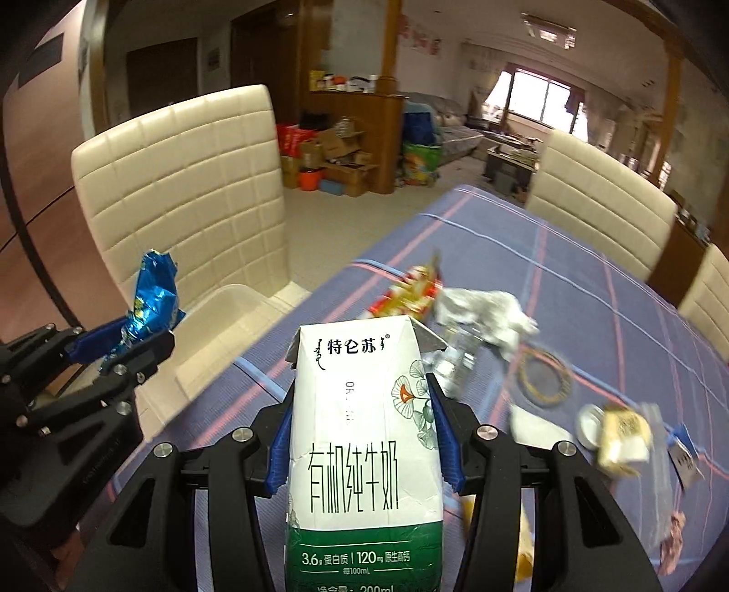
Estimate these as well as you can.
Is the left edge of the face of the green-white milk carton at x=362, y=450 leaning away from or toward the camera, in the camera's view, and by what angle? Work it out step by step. Normal (right, down, forward): [0.02, -0.65, -0.76]
Result: toward by 1°
